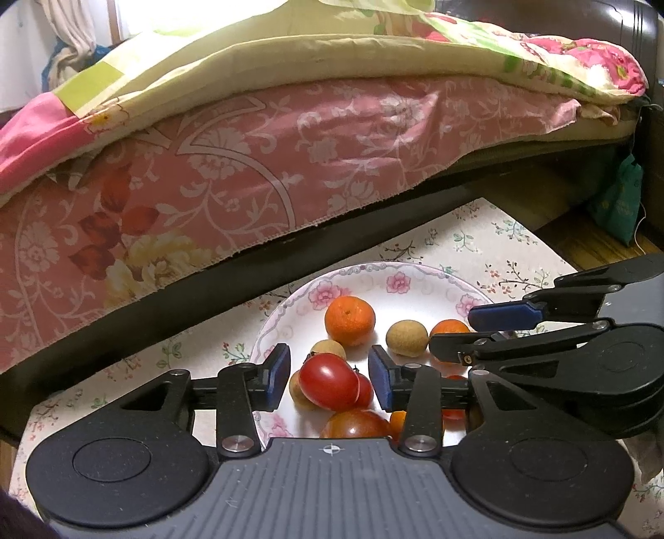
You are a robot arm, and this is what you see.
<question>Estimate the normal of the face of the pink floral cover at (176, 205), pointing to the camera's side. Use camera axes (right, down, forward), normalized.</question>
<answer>[0.42, 0.29, -0.86]</answer>
